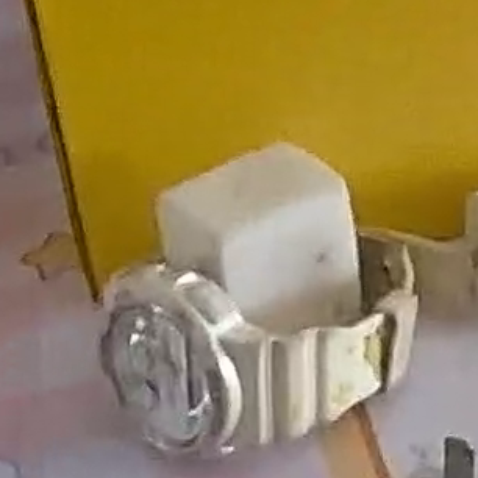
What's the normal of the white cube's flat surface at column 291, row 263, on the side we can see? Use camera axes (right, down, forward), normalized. x=0.53, y=0.24, z=-0.81
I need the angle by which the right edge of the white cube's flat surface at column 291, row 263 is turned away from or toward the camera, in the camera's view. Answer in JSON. {"direction": "away", "degrees": 36}
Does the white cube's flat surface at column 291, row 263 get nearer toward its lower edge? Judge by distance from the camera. no
